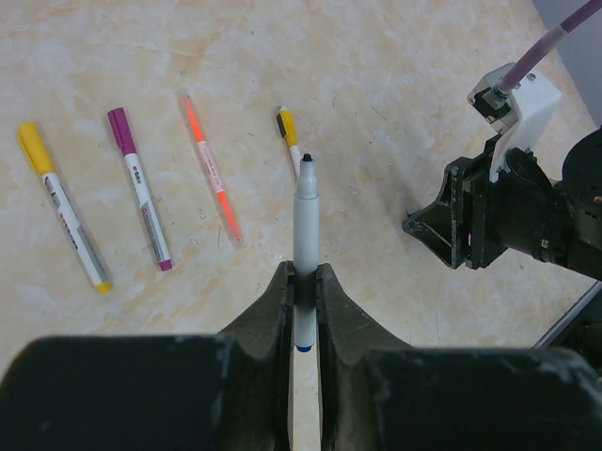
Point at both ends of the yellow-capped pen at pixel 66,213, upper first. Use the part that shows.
22,123 and 105,292
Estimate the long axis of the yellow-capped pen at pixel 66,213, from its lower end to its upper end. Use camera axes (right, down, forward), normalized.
x=-0.44, y=-0.90, z=0.00
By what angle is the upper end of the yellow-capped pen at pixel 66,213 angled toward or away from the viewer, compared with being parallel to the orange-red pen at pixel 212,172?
2 degrees away from the viewer
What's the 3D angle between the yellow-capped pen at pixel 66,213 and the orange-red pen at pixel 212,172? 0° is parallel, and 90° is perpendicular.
5 degrees
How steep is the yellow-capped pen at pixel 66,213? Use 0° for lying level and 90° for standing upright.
0 degrees
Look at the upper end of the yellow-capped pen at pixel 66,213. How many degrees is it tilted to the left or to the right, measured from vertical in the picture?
26 degrees to the left
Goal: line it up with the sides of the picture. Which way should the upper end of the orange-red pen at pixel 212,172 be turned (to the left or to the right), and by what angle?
Turn it 21 degrees to the right
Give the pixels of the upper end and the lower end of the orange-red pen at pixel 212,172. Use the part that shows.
183,96 and 239,242
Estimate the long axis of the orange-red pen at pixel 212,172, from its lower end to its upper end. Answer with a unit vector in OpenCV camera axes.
x=-0.36, y=-0.93, z=0.02
